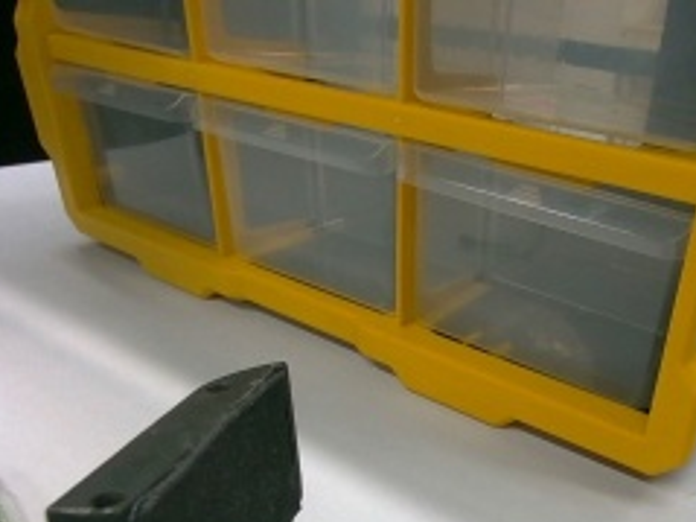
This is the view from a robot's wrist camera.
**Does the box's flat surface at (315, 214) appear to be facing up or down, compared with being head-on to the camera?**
down

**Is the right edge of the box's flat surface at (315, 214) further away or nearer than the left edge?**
nearer

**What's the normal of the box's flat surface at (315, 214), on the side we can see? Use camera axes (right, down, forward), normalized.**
[-0.69, 0.29, -0.66]

